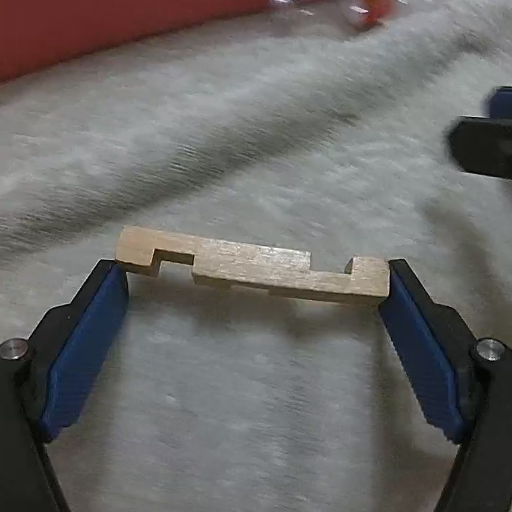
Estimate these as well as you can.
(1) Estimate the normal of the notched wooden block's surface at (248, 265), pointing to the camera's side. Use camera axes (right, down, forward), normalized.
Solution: (0.03, -0.32, -0.95)
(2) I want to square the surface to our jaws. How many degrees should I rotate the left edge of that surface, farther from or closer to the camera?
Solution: 0°.
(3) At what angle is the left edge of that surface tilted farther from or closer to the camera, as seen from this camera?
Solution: 1° closer.
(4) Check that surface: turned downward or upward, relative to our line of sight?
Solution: Up.
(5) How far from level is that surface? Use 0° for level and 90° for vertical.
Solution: 2°.
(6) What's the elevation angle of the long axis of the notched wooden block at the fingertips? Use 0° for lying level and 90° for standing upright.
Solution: 2°.
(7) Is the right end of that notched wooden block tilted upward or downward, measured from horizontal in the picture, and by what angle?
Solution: 12° down.
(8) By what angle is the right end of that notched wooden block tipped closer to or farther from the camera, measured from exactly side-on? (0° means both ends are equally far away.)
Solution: 3° closer.
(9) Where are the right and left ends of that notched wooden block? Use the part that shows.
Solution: (388, 293) and (117, 236)
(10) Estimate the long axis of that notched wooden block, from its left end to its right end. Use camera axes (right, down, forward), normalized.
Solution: (0.98, 0.20, -0.04)
